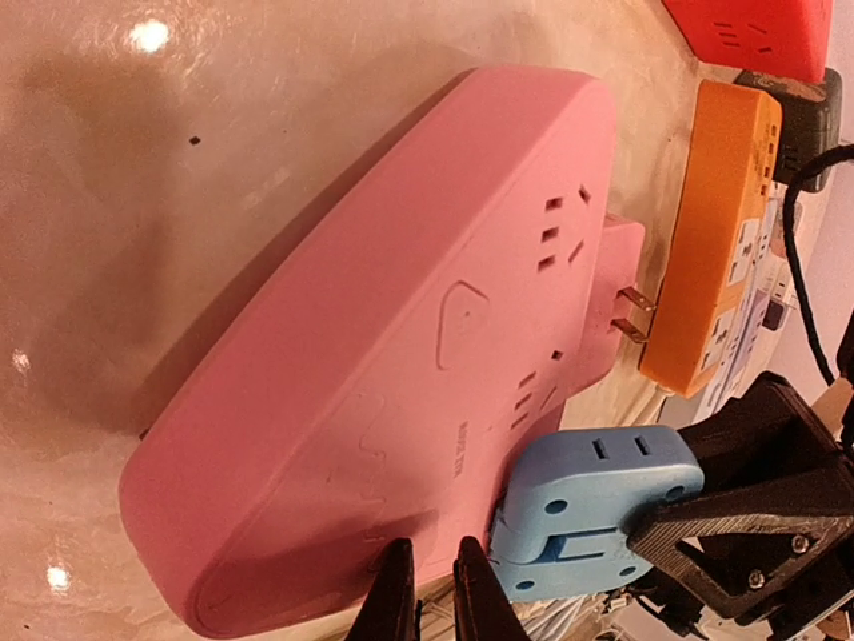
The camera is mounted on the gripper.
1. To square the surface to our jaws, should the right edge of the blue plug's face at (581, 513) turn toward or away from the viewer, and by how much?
Turn it toward the viewer by 1 degree.
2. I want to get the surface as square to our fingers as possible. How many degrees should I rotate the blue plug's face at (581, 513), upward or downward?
Turn it upward by 1 degree.
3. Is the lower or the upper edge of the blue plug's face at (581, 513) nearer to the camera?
The upper edge.
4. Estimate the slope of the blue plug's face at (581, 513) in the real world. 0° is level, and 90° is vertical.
35 degrees.
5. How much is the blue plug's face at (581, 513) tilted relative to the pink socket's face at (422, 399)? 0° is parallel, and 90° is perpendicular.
45 degrees.
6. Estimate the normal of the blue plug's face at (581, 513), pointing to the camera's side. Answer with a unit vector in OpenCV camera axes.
[0.02, 0.46, -0.89]
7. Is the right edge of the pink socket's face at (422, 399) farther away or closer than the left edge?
Farther away.
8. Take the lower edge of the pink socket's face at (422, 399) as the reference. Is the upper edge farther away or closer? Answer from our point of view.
Closer.
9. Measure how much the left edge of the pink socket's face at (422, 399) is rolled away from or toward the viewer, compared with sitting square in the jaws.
Toward the viewer by 45 degrees.
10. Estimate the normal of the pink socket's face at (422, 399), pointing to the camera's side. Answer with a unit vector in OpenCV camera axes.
[0.72, 0.34, -0.61]
